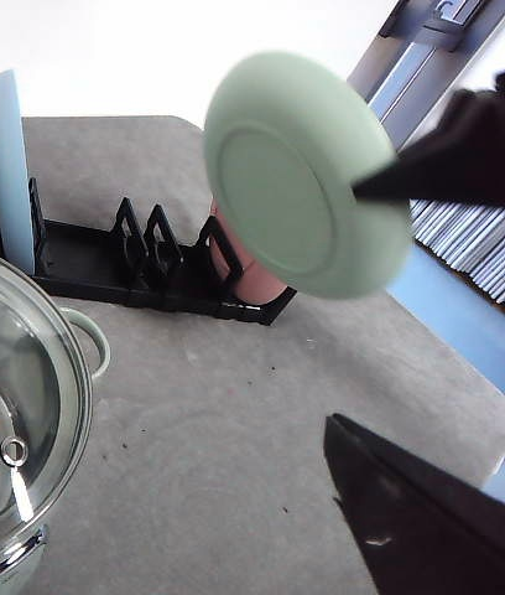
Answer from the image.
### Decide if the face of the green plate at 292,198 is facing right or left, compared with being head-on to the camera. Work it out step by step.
Normal (right, down, forward): (-0.74, 0.52, -0.44)
Result: left

